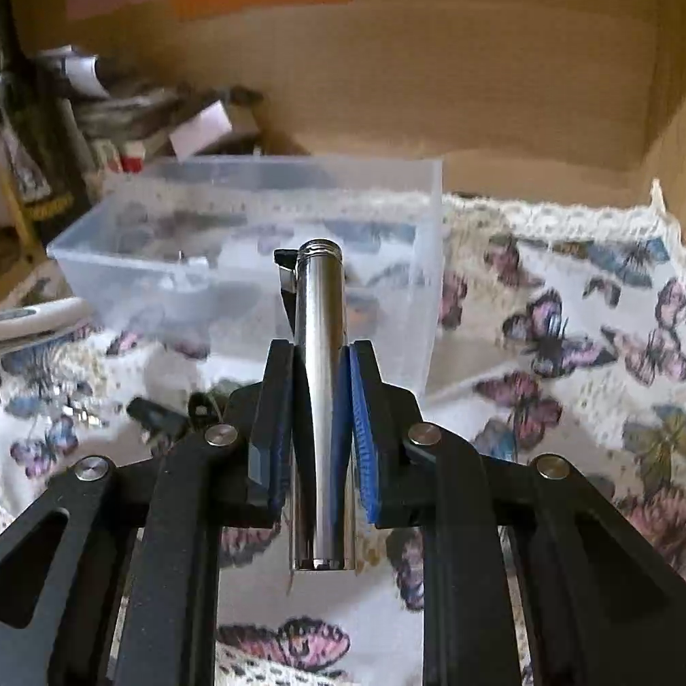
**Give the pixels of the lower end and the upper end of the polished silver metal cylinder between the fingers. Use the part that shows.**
(324, 570) and (318, 239)

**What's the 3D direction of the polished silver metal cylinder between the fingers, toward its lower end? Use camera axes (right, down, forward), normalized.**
[0.05, 0.87, -0.49]

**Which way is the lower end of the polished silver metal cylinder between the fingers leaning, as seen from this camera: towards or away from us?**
towards us

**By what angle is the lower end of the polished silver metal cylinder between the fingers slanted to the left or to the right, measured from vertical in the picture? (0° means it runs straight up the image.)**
1 degree to the right

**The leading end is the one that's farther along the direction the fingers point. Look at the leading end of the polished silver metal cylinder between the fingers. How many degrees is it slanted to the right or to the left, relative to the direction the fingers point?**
1 degree to the left

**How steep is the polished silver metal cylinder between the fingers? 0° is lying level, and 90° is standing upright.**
14 degrees

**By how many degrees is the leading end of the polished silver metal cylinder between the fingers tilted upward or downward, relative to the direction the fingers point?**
34 degrees upward

